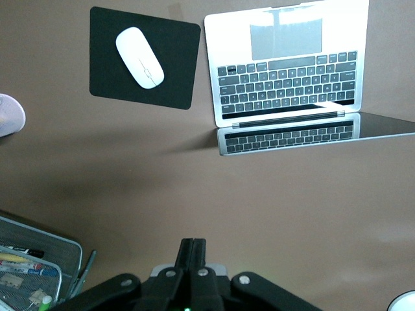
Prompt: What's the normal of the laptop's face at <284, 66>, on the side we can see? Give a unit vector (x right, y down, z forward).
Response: x=0.01, y=0.30, z=-0.95

